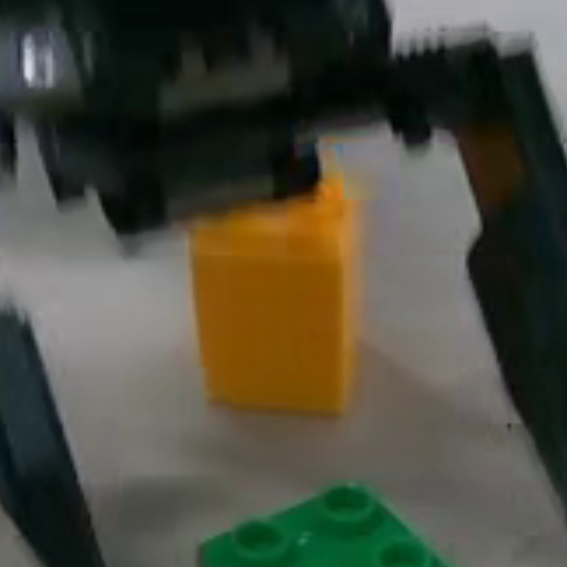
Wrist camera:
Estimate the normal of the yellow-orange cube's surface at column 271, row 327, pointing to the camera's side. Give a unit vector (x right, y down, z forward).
(-0.12, 0.53, -0.84)
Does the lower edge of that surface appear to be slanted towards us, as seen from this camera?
no
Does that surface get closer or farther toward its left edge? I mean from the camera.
farther
